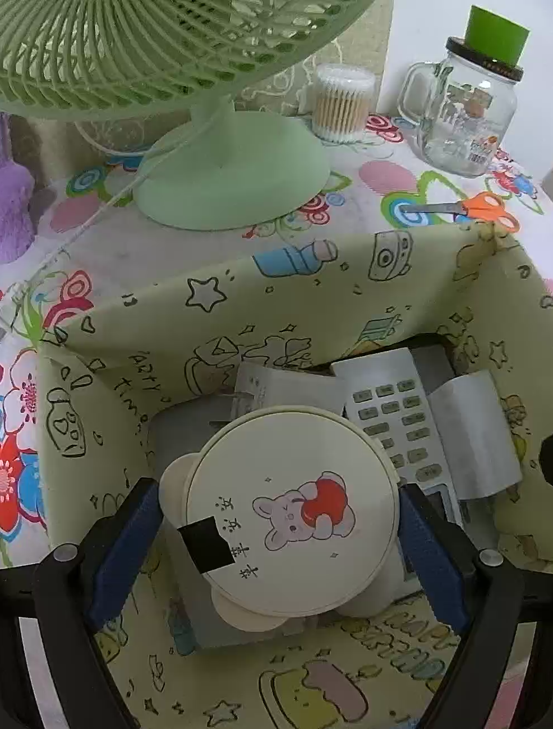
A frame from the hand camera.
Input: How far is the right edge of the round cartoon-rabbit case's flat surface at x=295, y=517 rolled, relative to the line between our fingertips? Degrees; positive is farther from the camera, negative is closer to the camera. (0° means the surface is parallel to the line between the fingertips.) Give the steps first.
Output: Normal (right, down, forward): (-0.01, -0.34, -0.94)
Line between the fingertips: (1.00, 0.01, 0.01)
Result: -2
